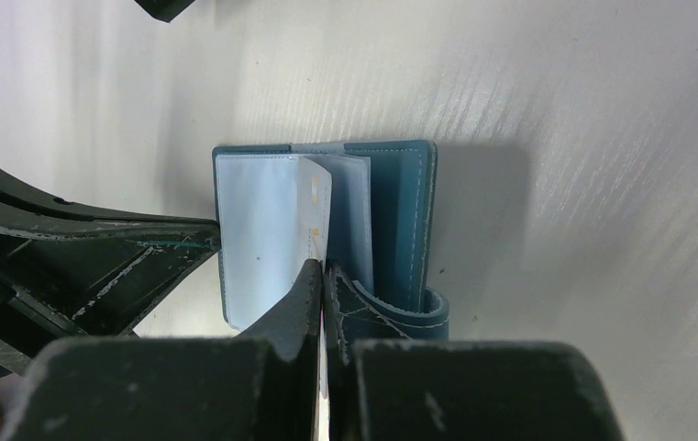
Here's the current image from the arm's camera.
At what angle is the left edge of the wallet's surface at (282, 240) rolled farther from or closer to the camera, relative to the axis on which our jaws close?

farther from the camera by 37°

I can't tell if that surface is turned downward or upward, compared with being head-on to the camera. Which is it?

downward

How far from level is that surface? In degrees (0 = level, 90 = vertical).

1°

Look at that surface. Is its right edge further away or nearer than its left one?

nearer

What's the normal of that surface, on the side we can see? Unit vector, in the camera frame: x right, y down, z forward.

(-0.56, 0.16, -0.81)

